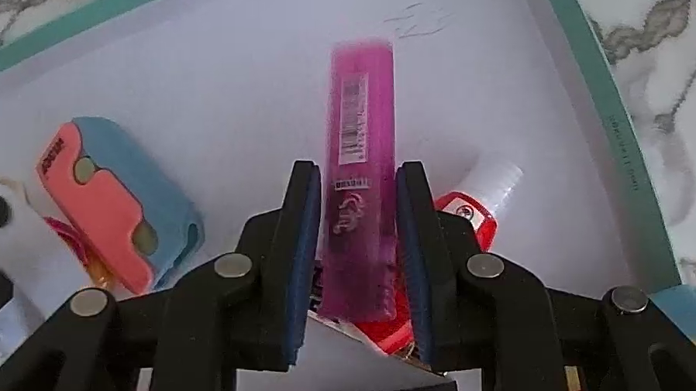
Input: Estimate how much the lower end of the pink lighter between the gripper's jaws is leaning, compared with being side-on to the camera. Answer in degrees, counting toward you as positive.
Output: 5
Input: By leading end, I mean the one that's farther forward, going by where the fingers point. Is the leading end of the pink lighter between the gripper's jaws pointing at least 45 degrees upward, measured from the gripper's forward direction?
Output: Yes.
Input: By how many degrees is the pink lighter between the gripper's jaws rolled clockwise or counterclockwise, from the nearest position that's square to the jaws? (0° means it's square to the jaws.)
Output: CW by 1 degree.
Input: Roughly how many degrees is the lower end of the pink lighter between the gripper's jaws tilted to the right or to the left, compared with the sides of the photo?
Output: Left by 1 degree.
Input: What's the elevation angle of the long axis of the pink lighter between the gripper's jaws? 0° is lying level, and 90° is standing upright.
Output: 3 degrees.
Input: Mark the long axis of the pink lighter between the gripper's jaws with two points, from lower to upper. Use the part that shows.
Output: (355, 321) and (360, 40)
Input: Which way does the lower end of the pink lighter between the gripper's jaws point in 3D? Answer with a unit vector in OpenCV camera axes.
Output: x=-0.02, y=1.00, z=-0.06
